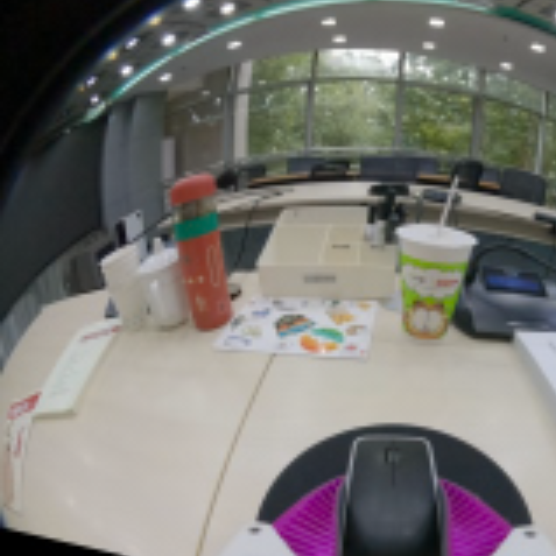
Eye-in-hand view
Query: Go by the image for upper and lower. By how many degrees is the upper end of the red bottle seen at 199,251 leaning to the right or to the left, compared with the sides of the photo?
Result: 9 degrees to the left.
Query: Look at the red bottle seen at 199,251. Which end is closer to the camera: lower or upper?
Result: The upper end.
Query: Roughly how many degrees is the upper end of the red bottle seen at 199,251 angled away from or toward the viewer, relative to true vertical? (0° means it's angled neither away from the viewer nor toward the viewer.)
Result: 2 degrees away from the viewer.
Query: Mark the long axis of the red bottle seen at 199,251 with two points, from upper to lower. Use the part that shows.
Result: 192,176 and 215,326
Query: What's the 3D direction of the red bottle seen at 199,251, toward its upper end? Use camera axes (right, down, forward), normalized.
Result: (-0.13, -0.93, -0.33)
